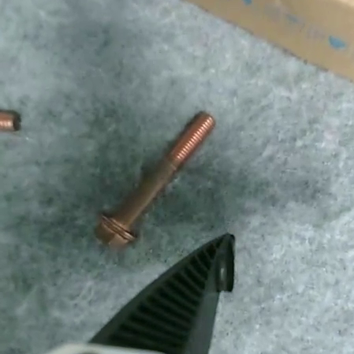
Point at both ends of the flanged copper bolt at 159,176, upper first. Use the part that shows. 211,116 and 103,242
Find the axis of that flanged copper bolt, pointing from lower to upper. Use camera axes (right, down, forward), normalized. x=0.63, y=-0.77, z=0.10
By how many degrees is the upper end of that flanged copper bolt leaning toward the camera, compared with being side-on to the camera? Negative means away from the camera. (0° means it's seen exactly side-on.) -4
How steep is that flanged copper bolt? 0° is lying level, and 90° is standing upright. 4 degrees
